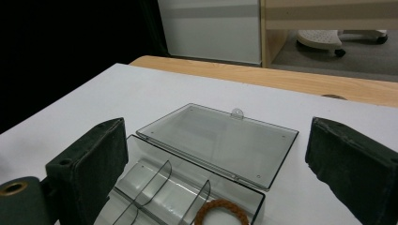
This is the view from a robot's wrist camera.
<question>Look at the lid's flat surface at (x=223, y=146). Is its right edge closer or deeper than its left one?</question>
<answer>closer</answer>
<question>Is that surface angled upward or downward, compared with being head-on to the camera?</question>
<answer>up</answer>
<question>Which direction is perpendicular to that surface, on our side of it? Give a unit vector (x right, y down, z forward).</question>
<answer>(-0.21, -0.75, -0.63)</answer>
